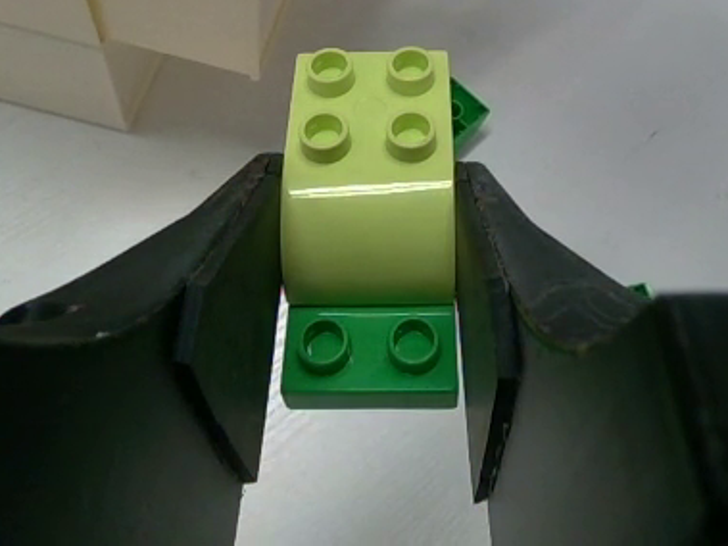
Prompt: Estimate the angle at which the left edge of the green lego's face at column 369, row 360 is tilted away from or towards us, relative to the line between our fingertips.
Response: 2 degrees away

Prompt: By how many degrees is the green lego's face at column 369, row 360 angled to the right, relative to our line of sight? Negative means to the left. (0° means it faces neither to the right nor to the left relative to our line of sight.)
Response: -4

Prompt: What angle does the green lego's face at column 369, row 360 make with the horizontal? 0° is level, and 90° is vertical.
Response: 11 degrees

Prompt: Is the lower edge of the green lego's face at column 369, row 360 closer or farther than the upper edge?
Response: closer

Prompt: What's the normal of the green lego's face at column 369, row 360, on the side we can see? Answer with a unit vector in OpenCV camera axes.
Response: [-0.08, -0.32, -0.95]

